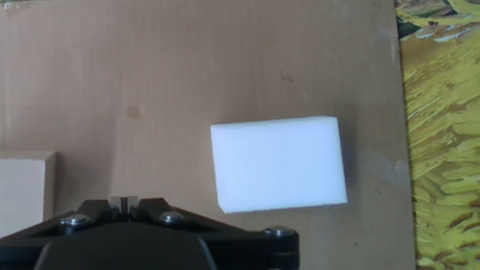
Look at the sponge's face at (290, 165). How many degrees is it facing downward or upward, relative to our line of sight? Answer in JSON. {"direction": "down", "degrees": 5}
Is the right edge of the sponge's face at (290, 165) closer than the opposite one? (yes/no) no
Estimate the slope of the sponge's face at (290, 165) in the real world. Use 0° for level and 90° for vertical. 4 deg
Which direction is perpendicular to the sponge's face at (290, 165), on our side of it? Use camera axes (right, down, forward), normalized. [0.17, 0.03, -0.98]
